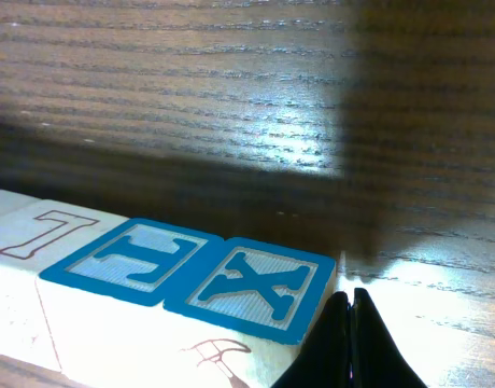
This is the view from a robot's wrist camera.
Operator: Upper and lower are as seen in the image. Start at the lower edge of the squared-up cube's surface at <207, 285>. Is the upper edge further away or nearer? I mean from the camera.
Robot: Further away.
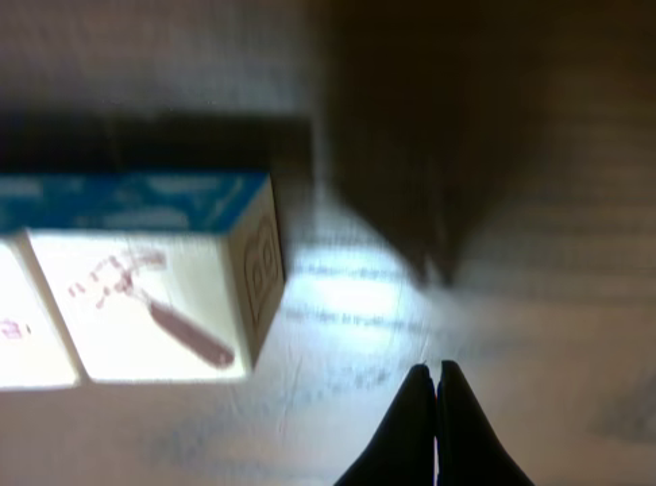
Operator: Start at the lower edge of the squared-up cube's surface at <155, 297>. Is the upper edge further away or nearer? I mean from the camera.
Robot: Nearer.
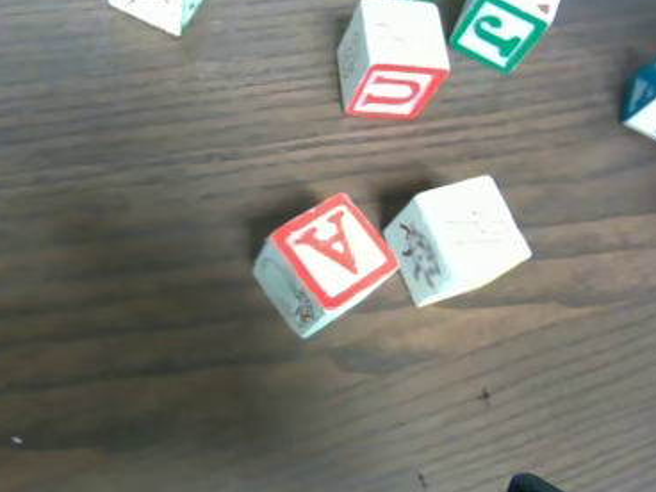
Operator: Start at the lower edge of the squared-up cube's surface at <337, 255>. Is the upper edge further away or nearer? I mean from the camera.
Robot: Further away.
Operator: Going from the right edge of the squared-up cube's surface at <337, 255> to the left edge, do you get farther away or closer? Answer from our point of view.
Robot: Closer.
